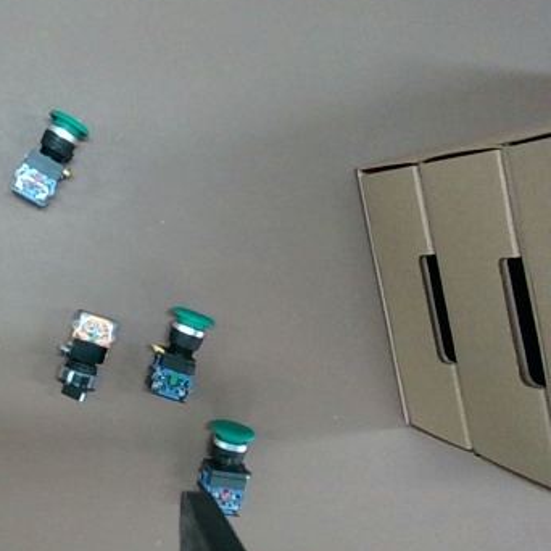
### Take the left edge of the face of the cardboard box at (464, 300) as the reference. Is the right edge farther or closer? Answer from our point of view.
closer

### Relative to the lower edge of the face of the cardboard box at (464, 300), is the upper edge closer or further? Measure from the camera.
closer

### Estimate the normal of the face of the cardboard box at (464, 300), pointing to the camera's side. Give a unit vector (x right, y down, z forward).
x=-0.91, y=0.22, z=-0.36

